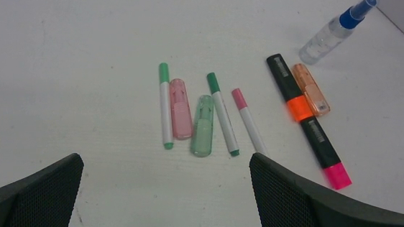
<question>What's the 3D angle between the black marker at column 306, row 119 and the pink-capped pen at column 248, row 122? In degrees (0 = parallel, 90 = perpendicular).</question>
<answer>4°</answer>
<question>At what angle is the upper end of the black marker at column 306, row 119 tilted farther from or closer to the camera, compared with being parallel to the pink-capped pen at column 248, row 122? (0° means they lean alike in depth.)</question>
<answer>Closer by 2°</answer>
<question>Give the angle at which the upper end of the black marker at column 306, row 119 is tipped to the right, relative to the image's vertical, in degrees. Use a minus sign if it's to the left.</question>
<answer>-28</answer>
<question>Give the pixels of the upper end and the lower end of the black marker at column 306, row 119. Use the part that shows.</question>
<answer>column 271, row 55 and column 343, row 188</answer>
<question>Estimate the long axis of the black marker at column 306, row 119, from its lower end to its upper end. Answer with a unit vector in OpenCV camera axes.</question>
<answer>[-0.42, -0.89, 0.20]</answer>
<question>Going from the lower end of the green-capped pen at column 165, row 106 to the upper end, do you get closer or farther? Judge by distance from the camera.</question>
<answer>Farther</answer>
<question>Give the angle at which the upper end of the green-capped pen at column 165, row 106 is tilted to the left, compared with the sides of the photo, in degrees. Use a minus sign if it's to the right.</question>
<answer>3</answer>
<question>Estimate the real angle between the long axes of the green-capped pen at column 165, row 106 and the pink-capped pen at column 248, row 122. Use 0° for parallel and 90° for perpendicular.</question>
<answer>16°</answer>
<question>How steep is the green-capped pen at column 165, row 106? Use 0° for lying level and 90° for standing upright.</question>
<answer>0°</answer>
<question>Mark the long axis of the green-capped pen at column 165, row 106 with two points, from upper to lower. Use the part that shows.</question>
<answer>column 163, row 62 and column 167, row 149</answer>
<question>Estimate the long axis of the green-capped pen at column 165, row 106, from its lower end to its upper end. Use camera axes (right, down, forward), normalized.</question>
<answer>[-0.08, -0.96, 0.28]</answer>
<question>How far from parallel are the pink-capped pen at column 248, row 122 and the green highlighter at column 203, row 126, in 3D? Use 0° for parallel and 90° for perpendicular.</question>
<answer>27°</answer>
